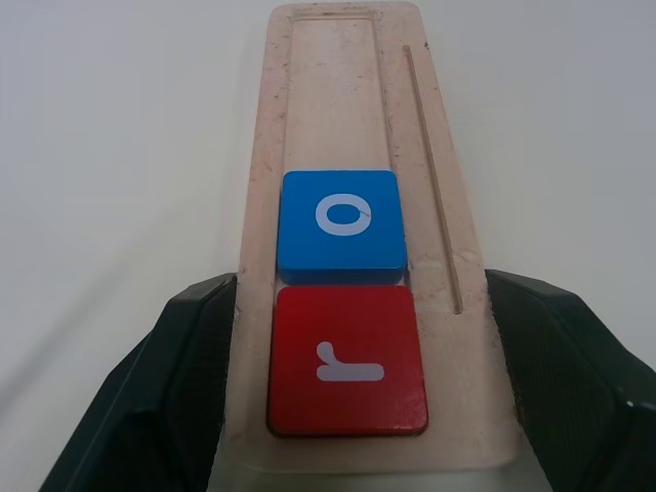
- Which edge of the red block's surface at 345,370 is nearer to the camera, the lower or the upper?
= the lower edge
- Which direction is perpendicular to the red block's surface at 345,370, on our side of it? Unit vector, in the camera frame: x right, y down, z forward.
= x=-0.01, y=-0.56, z=-0.83
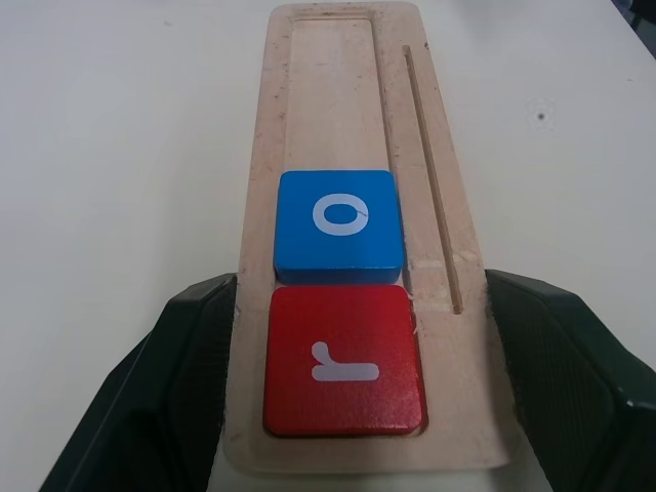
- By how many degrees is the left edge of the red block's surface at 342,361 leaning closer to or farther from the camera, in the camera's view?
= 7 degrees closer to the camera
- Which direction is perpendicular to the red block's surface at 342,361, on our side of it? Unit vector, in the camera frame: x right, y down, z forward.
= x=0.09, y=-0.58, z=-0.81
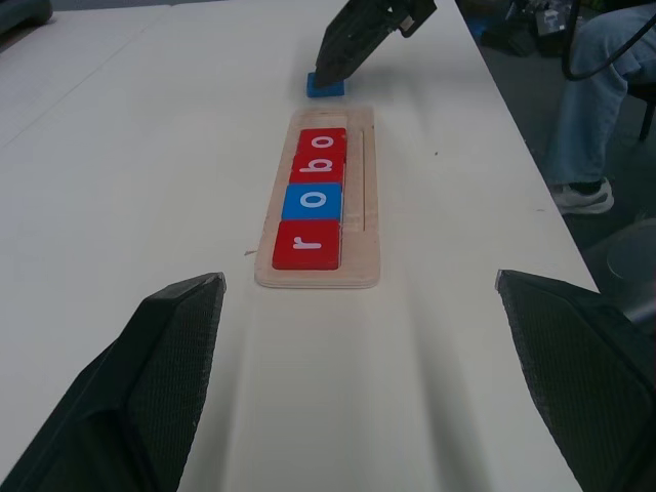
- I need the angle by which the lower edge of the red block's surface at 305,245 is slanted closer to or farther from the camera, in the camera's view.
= 43 degrees closer to the camera
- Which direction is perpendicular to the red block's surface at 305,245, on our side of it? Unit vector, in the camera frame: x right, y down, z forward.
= x=-0.06, y=-0.67, z=-0.74
